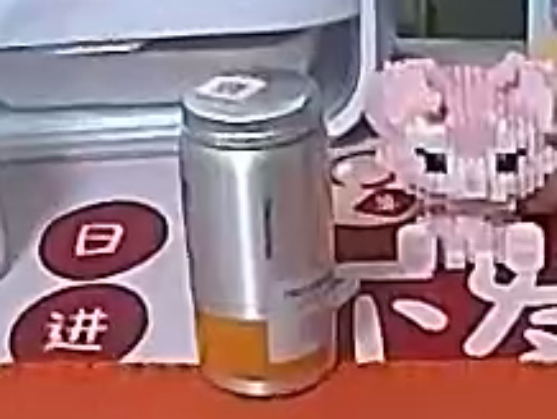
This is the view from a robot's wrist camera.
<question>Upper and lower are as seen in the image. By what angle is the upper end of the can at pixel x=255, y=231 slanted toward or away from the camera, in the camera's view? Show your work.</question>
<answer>Ends: upper x=244, y=67; lower x=267, y=395
Axis, lower to upper (right, down, forward): x=-0.06, y=-0.92, z=-0.39
Result: 24° toward</answer>
